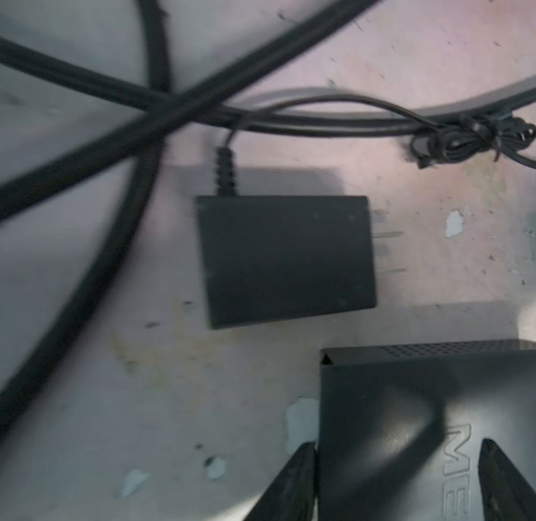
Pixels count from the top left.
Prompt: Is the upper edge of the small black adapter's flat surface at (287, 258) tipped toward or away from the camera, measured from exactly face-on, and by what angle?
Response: away by 4°

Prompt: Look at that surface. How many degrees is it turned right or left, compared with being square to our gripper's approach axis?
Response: right by 23°

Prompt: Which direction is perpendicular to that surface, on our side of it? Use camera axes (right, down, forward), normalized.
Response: x=-0.05, y=-0.07, z=-1.00

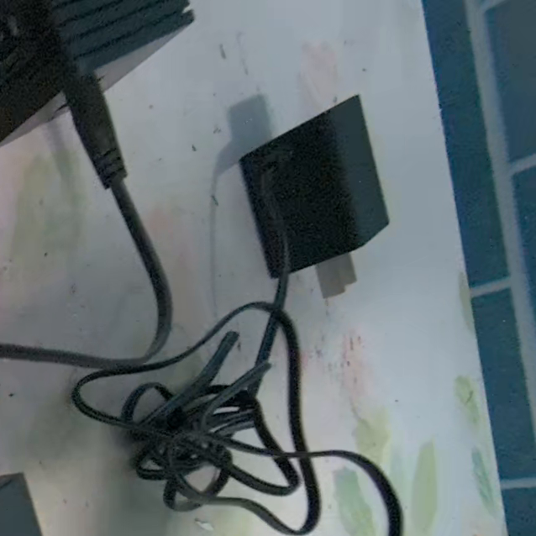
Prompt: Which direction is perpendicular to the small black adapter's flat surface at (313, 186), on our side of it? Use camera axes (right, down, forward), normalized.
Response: x=-0.20, y=0.19, z=-0.96

